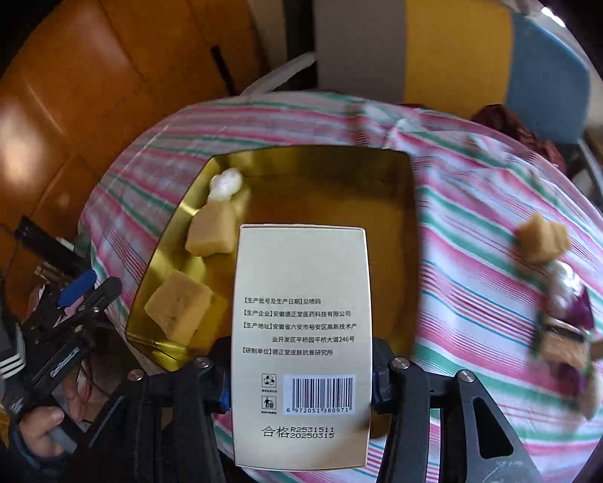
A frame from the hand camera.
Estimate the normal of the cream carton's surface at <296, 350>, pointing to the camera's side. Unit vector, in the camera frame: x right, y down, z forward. (0.01, -0.42, -0.91)
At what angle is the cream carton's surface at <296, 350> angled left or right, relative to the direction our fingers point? 0 degrees.
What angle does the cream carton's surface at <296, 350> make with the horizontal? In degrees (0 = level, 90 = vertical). 14 degrees.
